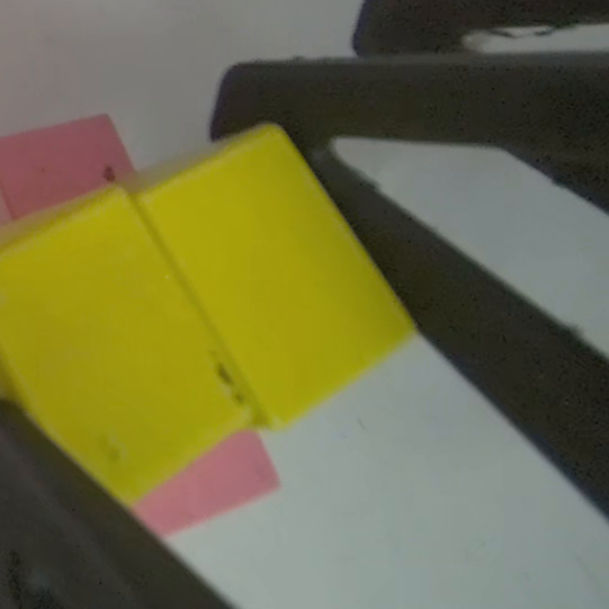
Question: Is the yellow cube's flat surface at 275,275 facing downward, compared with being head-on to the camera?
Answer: nope

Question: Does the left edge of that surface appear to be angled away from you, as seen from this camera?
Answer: nope

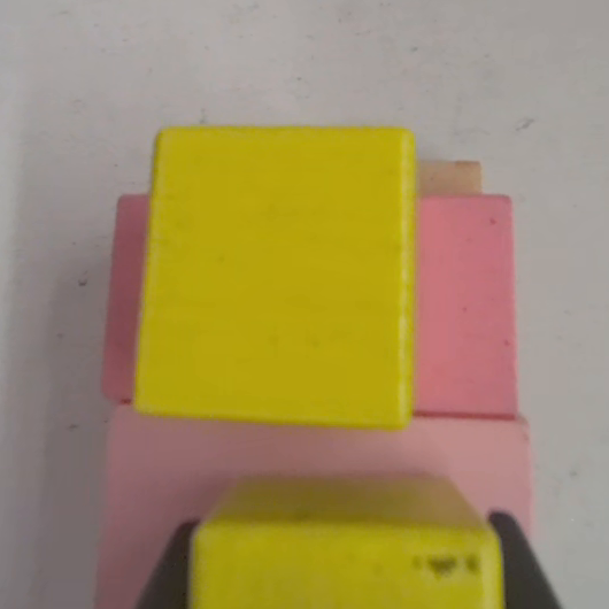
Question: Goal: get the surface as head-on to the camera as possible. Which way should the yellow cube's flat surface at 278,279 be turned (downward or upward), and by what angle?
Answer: turn it 3° downward

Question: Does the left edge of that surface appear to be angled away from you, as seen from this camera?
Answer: yep

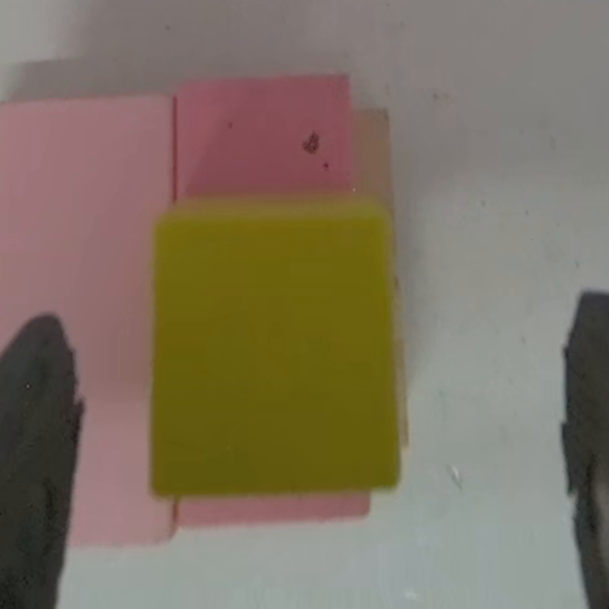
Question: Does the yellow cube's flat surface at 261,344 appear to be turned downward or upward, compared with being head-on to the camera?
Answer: downward

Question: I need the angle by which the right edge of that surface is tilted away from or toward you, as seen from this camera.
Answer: 2° toward me

